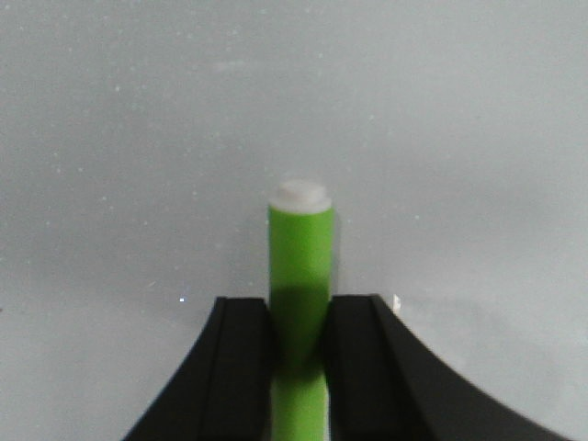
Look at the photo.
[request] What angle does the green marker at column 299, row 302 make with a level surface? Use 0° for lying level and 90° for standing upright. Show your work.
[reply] Ends: upper column 298, row 180; lower column 300, row 440
Axis, lower to upper (right, down, forward): [-0.01, -0.93, -0.36]
Up: [0.01, 0.27, -0.96]
Result: 5 deg
